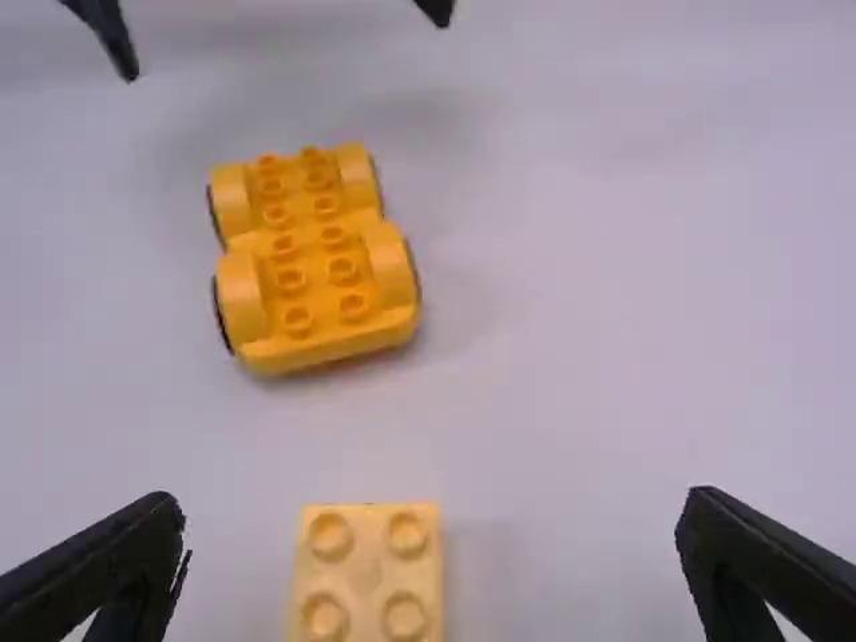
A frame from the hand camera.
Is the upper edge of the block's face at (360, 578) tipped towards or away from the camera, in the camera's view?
away from the camera
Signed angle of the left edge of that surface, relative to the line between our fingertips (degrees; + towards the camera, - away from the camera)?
1
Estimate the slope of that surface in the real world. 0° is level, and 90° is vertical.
3 degrees
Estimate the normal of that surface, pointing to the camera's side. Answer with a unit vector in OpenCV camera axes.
x=0.00, y=-0.61, z=-0.79
